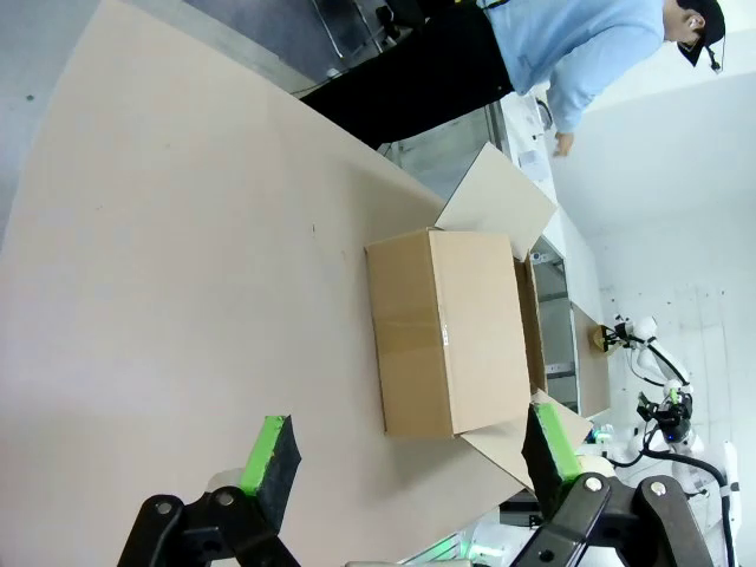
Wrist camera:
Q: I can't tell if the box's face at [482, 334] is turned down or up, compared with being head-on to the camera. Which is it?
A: Up.
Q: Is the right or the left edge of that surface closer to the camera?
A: Left.
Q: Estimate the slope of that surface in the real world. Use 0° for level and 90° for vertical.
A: 14 degrees.
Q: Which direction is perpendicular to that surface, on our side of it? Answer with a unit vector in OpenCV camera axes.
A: (0.61, -0.19, -0.77)
